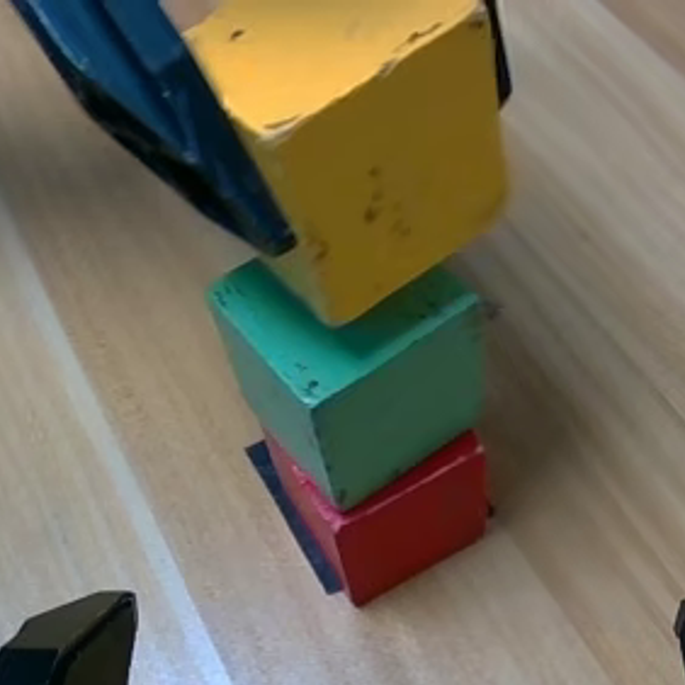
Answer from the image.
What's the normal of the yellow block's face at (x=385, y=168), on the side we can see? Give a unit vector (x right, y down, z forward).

[0.51, 0.46, -0.73]

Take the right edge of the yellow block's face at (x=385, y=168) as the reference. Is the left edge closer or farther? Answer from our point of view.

Closer.

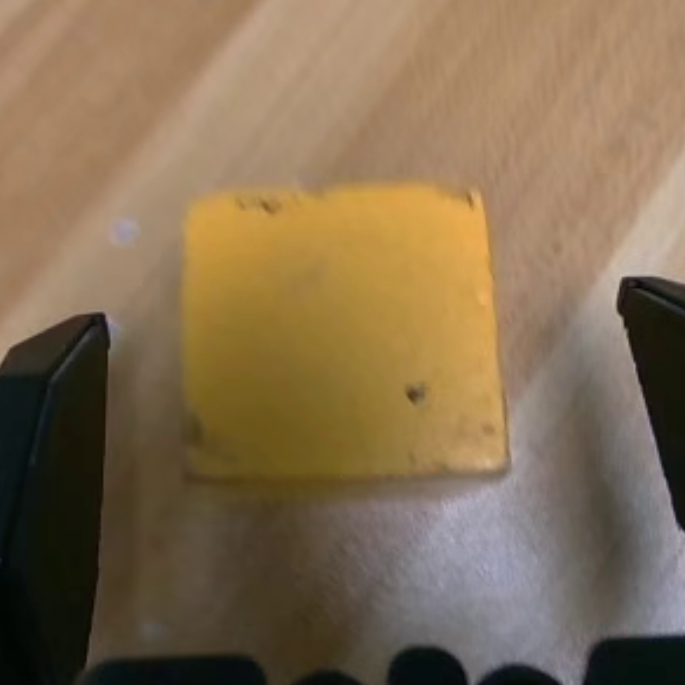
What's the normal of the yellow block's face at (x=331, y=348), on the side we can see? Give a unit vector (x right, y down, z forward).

[0.02, -0.24, -0.97]

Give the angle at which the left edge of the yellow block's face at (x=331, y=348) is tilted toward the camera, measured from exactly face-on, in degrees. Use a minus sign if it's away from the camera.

0

